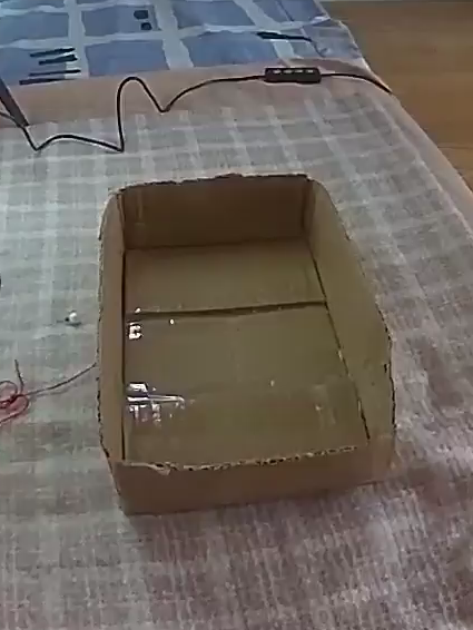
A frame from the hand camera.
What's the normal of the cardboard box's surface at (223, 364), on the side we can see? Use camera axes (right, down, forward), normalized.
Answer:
[0.01, -0.69, -0.73]
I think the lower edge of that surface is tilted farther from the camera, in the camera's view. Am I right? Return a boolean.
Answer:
False
